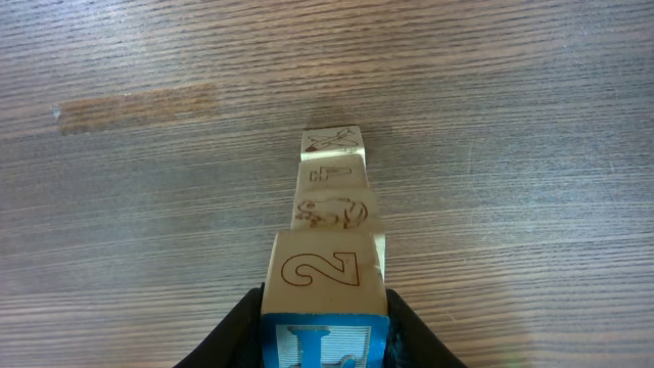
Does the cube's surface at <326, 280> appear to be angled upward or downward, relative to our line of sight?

Up.

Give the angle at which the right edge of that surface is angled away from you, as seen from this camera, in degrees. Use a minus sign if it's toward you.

3

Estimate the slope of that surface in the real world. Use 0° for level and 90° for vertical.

87°.

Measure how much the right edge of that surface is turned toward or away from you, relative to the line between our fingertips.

2° away.

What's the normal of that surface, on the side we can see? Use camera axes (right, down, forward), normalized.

(0.04, -0.83, -0.55)

